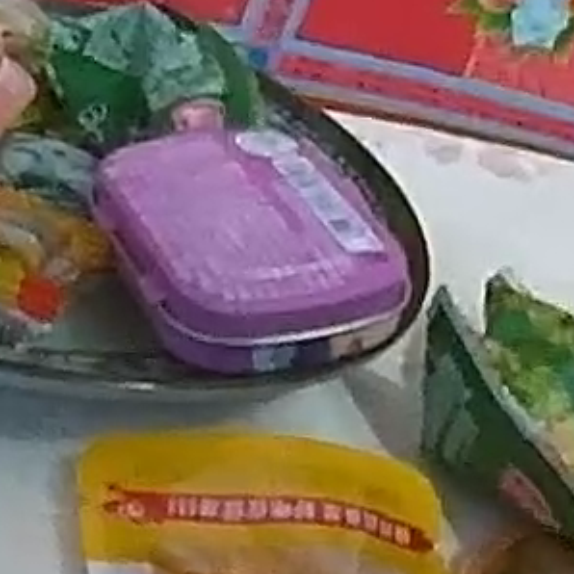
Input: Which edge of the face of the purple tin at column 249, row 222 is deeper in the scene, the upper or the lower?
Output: the upper edge
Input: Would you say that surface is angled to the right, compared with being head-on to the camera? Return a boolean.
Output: true
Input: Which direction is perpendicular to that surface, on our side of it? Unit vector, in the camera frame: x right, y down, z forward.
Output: x=0.12, y=-0.75, z=-0.65
